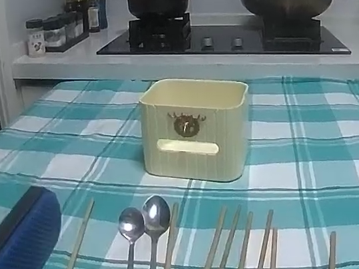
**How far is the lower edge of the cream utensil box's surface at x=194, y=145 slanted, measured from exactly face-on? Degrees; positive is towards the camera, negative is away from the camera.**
-27

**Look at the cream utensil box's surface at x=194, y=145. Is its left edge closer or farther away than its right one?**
Farther away

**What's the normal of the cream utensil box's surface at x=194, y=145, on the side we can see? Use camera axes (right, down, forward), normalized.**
(-0.26, 0.43, -0.87)

